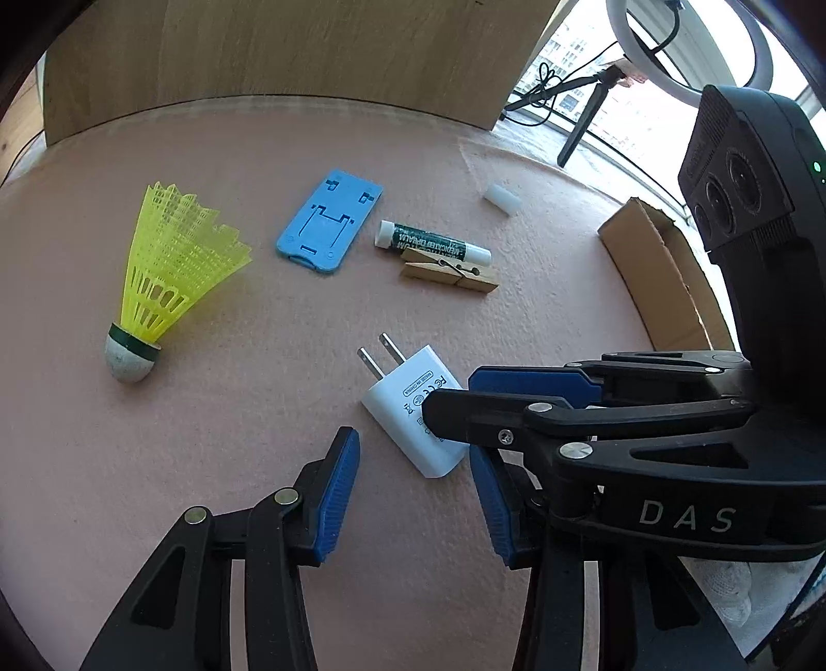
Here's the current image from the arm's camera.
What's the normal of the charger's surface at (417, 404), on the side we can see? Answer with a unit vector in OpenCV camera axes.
x=0.34, y=-0.37, z=-0.86
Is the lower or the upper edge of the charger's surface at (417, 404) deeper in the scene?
the upper edge
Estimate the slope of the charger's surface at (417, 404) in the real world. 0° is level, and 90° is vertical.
2°
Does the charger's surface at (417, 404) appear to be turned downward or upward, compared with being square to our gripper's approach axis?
upward
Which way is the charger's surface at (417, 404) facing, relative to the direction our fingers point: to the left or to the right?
to the right
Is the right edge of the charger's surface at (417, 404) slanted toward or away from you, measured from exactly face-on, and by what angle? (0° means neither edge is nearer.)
away from me by 21°
